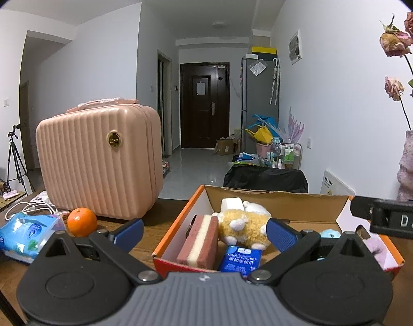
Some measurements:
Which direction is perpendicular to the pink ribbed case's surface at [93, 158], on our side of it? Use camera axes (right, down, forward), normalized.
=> [-0.07, 0.27, -0.96]
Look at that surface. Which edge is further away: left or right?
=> Left.
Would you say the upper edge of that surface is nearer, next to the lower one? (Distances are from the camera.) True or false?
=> True.
